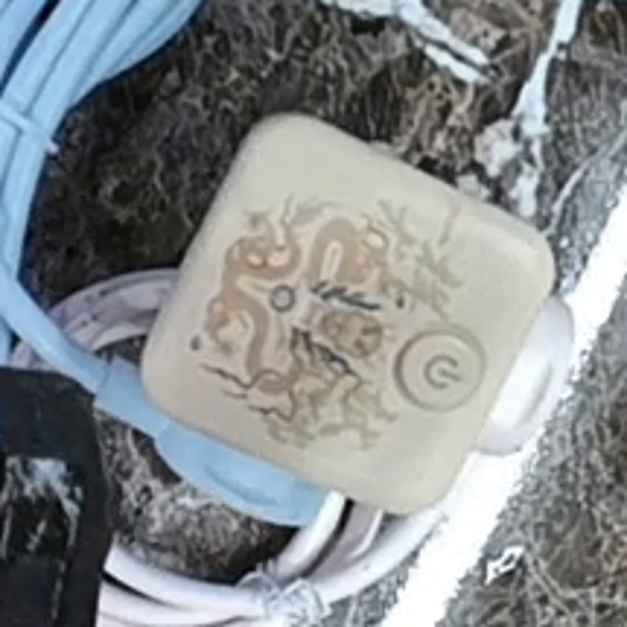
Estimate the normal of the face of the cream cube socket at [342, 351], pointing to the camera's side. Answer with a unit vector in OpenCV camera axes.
[0.05, 0.19, -0.98]

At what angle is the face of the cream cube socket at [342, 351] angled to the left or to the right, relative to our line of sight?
Right by 5 degrees.

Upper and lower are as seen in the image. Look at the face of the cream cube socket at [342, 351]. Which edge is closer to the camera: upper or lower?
Upper.

